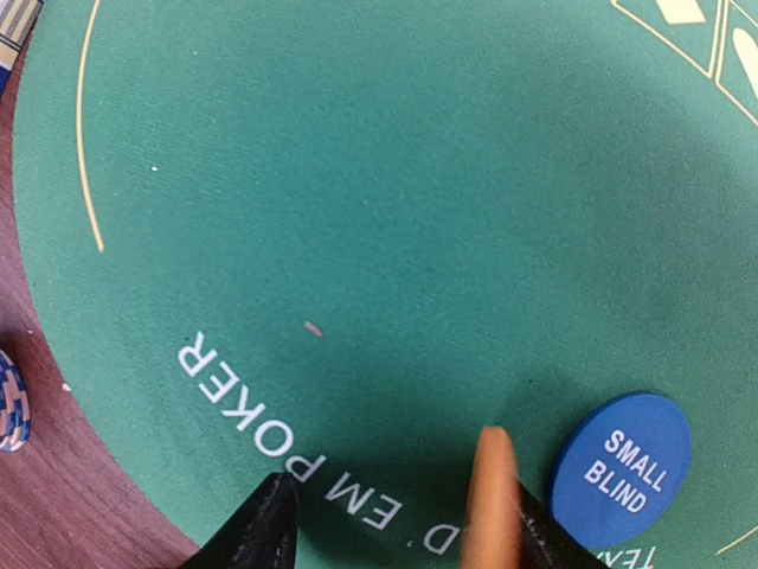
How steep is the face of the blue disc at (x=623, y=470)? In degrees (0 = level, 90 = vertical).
1 degree
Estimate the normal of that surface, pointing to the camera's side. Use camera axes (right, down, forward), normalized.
x=-0.04, y=-0.01, z=-1.00
